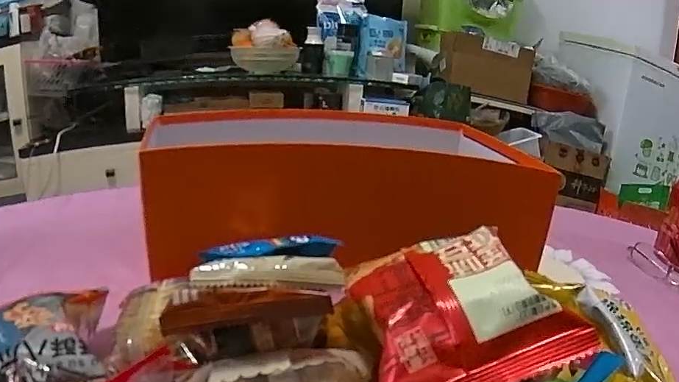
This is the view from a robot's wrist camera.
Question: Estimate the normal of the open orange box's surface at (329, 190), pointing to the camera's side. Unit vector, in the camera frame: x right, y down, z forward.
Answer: x=0.11, y=0.27, z=-0.96

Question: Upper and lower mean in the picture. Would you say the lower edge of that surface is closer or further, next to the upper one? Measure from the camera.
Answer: Further

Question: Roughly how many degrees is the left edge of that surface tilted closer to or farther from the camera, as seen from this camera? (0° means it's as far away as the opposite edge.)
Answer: 6° closer to the camera

